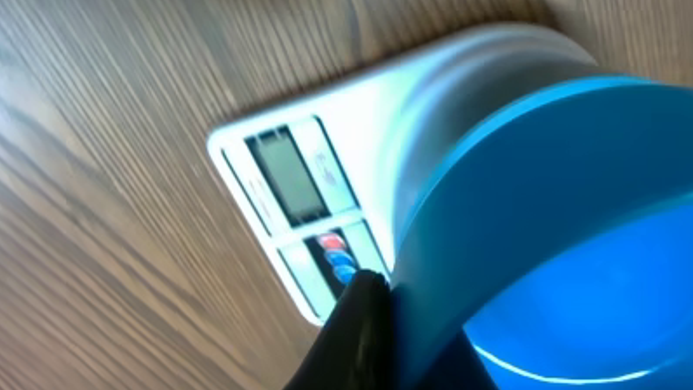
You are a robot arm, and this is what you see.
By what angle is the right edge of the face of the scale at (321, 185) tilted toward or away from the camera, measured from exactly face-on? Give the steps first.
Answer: Normal (right, down, forward): x=0.06, y=0.58, z=-0.81
Result: away by 1 deg
